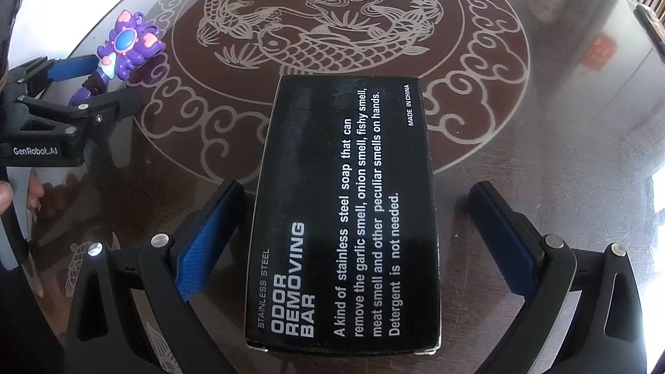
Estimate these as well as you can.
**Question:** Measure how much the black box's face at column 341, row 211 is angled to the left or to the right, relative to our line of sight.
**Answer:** 2° left

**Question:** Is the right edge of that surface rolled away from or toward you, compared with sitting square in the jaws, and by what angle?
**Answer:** 1° away

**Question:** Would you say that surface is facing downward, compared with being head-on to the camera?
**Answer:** No

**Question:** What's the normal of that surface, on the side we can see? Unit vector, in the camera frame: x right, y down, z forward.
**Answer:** [-0.05, -0.38, -0.93]

